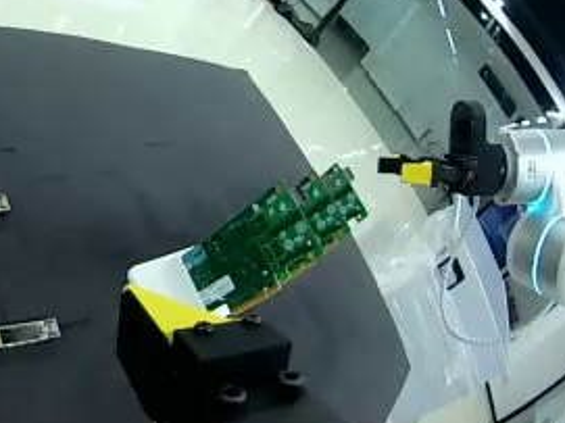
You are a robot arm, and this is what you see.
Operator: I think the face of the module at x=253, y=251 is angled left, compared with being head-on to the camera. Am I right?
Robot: yes
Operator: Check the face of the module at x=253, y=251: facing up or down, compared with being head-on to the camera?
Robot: down
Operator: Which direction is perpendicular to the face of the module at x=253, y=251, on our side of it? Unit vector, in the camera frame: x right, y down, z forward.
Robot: [-0.39, 0.15, -0.91]
